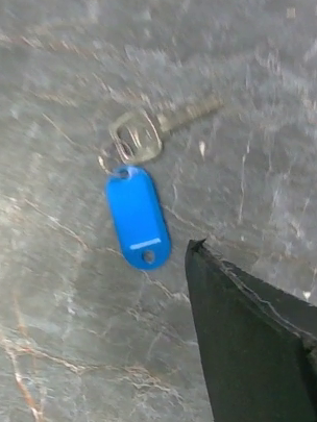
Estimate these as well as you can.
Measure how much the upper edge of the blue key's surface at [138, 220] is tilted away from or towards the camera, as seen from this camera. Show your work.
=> Normal (right, down, forward): x=-0.04, y=-0.02, z=-1.00
Result: 0°
